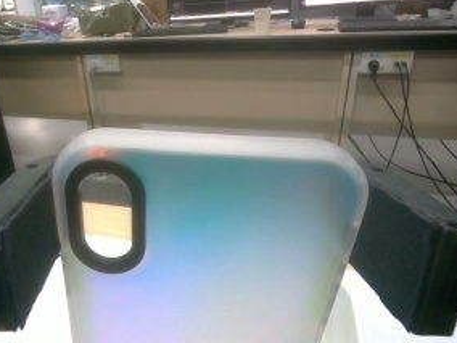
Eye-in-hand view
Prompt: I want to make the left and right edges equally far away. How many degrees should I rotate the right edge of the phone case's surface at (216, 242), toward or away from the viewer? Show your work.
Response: Normal (right, down, forward): [0.12, 0.42, -0.90]
Result: Turn it 6° toward the viewer

